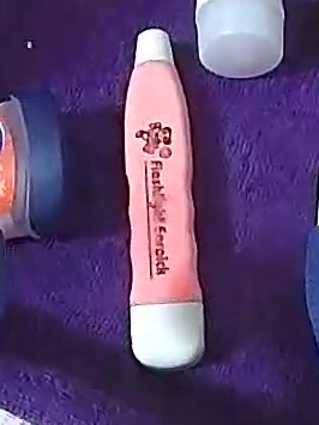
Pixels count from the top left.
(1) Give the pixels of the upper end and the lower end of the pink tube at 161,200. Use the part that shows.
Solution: 153,30 and 169,369
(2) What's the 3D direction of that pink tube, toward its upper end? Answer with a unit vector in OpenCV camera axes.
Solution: [-0.04, -0.93, 0.36]
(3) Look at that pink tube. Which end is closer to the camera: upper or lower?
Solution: lower
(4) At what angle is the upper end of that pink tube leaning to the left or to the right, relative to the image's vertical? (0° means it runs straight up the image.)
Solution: 3 deg left
